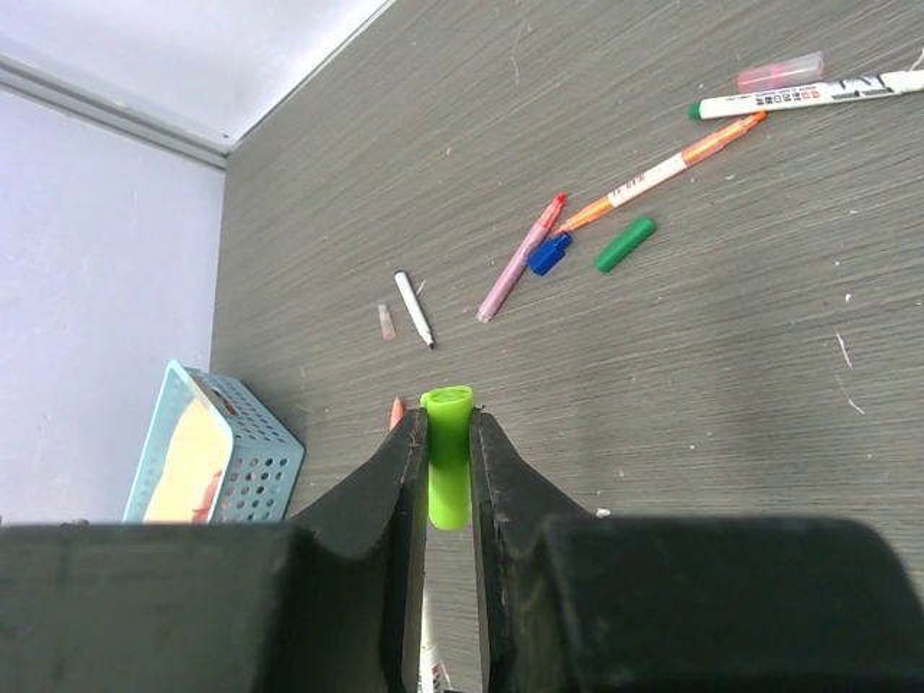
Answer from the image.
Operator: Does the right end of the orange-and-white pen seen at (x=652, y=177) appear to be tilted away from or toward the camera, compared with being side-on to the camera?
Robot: toward
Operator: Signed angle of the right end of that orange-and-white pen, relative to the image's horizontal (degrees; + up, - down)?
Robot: 30
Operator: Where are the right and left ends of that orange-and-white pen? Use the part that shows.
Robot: (x=765, y=113) and (x=555, y=233)
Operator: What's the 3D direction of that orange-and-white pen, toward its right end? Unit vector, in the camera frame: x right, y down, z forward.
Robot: x=0.71, y=-0.34, z=-0.61
